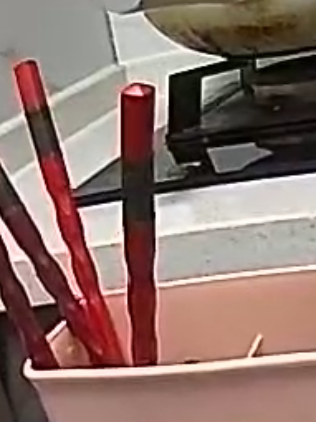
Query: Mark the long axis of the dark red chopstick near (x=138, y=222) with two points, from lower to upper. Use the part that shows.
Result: (x=145, y=364) and (x=136, y=81)
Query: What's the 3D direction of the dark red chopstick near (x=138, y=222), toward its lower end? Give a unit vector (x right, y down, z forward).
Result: [0.04, 0.85, 0.52]
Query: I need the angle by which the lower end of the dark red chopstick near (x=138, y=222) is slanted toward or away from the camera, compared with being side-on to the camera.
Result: 33° away.
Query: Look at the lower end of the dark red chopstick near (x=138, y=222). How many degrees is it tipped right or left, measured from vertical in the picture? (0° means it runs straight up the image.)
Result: 2° right.
